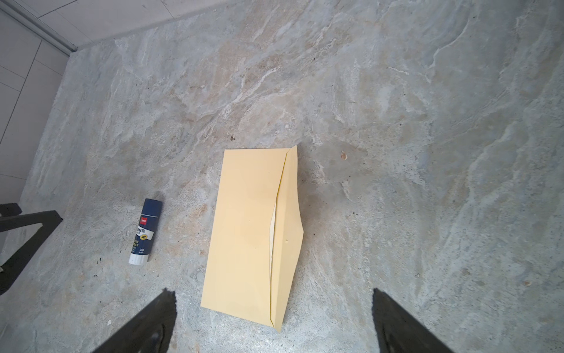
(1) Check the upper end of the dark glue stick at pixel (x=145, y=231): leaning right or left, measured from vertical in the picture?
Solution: right
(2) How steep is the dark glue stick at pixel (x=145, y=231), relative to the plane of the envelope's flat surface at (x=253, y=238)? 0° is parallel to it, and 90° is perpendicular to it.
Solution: 0°
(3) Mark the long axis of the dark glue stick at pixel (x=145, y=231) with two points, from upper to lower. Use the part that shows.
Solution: (x=153, y=199) and (x=137, y=264)
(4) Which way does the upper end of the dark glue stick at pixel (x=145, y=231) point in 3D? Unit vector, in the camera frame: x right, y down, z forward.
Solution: (0.14, -0.96, 0.24)
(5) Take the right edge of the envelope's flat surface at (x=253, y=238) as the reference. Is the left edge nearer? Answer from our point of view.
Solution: no
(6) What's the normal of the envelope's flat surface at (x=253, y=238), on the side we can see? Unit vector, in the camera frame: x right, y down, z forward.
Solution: (-0.27, -0.28, -0.92)
